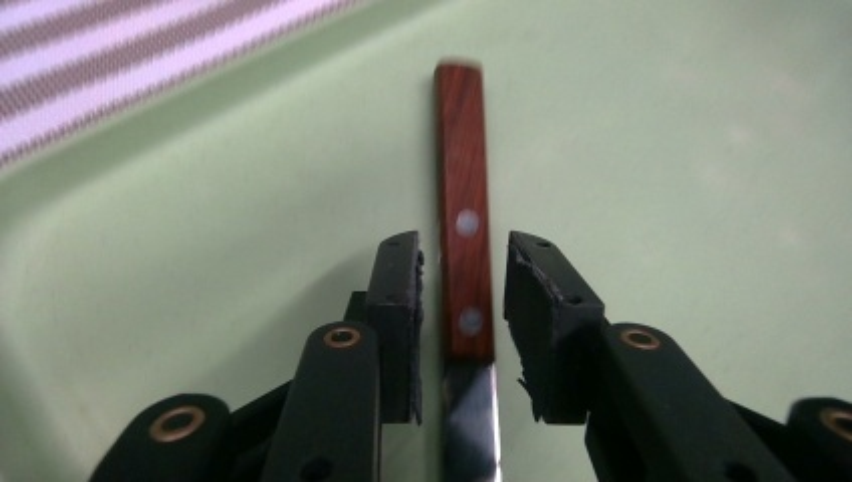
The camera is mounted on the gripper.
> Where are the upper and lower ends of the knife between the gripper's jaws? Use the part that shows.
(461, 61) and (468, 481)
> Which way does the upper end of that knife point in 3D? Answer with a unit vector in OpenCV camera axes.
x=0.02, y=-0.93, z=0.36
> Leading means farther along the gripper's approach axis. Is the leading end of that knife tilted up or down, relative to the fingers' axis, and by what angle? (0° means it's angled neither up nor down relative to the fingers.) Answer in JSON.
{"direction": "up", "degrees": 51}
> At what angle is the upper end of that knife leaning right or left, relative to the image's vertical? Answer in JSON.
{"direction": "left", "degrees": 1}
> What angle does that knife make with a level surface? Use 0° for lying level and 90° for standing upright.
3°.
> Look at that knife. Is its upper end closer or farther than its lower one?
Farther.
